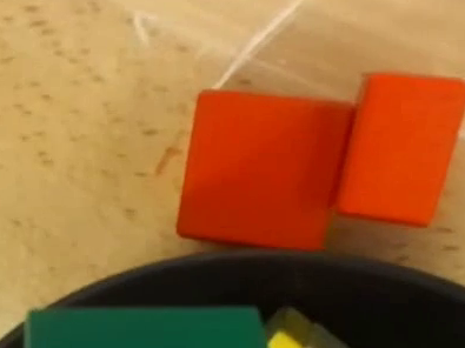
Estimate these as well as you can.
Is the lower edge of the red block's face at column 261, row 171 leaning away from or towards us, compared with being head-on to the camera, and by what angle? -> 8 degrees away from us
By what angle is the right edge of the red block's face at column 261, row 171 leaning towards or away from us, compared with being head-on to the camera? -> 4 degrees towards us
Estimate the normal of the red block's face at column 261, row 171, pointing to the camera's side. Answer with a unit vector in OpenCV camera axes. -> x=-0.10, y=0.13, z=-0.99
